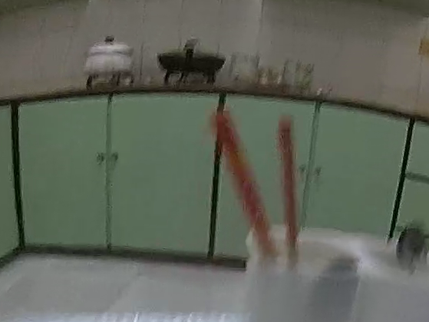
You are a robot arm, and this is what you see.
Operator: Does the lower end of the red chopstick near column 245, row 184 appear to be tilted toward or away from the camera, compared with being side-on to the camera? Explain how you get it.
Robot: Ends: lower column 271, row 259; upper column 217, row 110
Axis, upper to lower (right, down, forward): (0.33, 0.85, 0.41)
Result: Away
